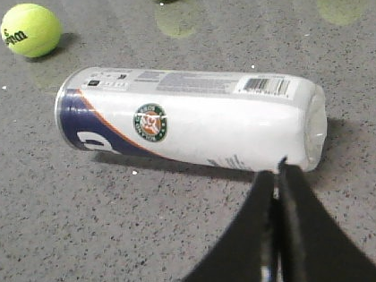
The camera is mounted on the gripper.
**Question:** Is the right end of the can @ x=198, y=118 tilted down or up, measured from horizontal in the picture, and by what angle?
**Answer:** 3 deg down

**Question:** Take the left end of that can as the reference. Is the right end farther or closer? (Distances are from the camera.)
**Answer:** closer

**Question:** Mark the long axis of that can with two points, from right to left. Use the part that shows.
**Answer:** x=326, y=125 and x=54, y=110

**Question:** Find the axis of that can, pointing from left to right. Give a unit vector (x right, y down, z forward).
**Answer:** (0.87, 0.08, -0.49)

